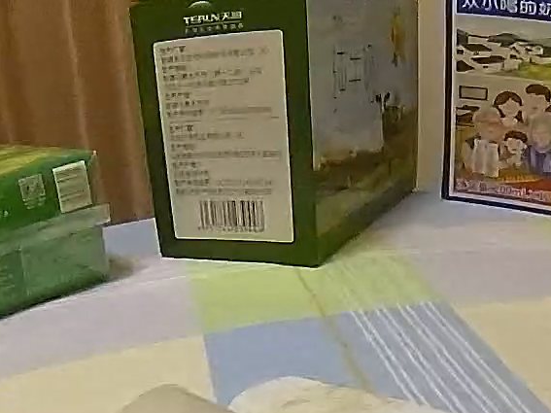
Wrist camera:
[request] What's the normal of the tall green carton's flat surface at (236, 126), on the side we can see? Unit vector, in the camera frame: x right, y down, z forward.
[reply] [-0.40, 0.24, -0.89]
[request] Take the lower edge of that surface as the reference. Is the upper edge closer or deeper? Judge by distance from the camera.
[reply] Closer
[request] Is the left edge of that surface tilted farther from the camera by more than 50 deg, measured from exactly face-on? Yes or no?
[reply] No
